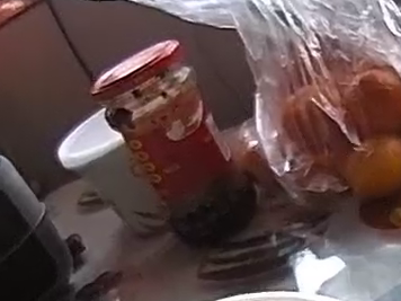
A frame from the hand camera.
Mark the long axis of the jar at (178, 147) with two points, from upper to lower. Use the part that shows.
(131, 55) and (226, 238)
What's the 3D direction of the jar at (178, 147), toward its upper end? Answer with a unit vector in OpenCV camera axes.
x=-0.44, y=-0.84, z=-0.32
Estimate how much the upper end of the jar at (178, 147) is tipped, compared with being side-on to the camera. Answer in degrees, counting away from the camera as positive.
-18
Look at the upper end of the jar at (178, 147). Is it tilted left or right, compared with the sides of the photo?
left
